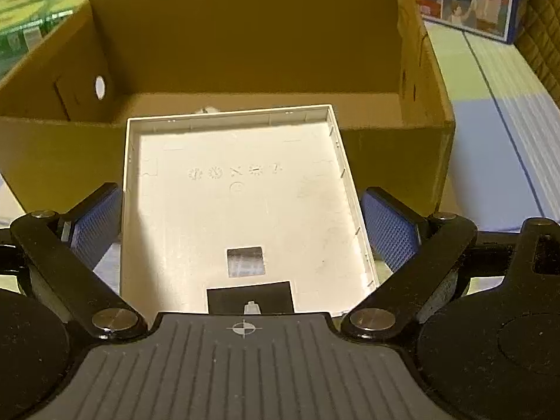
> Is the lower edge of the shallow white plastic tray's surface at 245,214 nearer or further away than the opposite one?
Nearer
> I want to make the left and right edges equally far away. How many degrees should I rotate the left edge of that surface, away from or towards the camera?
Turn it 1° away from the camera
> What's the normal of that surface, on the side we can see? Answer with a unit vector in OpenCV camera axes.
(0.08, -0.42, -0.90)
